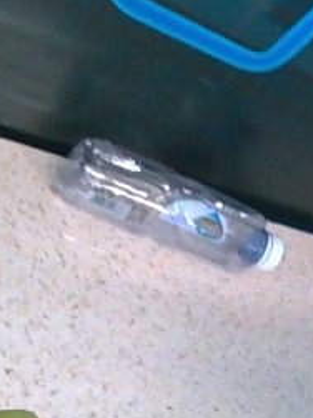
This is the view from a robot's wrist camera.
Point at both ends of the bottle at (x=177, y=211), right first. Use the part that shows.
(x=281, y=258) and (x=65, y=161)
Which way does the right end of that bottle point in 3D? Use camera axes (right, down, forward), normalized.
(0.83, 0.38, 0.41)
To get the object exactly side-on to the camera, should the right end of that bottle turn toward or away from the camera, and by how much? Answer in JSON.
{"turn": "toward", "degrees": 27}
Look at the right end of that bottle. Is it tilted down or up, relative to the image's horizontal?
Down
